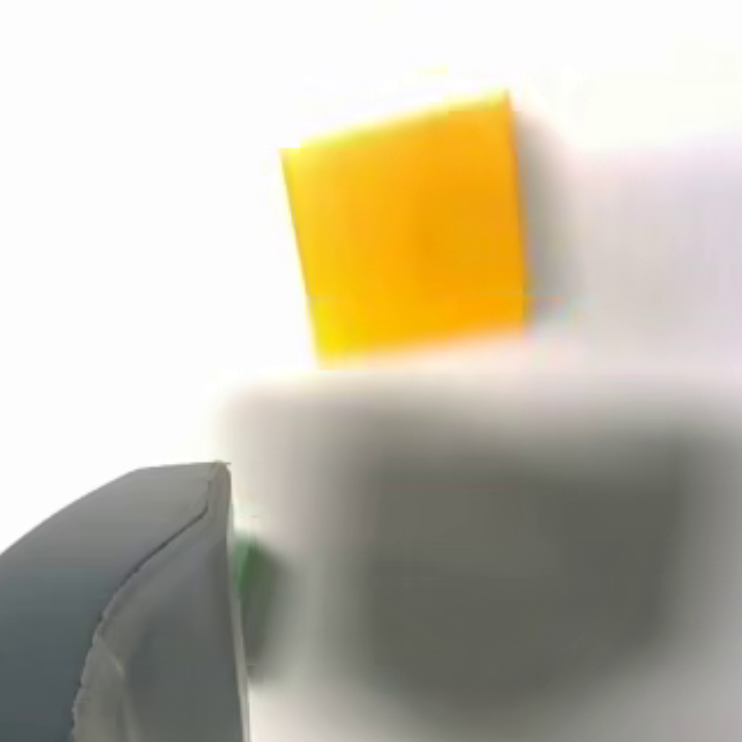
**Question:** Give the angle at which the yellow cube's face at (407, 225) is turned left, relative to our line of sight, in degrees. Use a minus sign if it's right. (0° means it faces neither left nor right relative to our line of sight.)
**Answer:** -2

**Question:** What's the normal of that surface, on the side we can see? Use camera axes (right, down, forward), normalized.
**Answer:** (0.00, 0.22, -0.97)

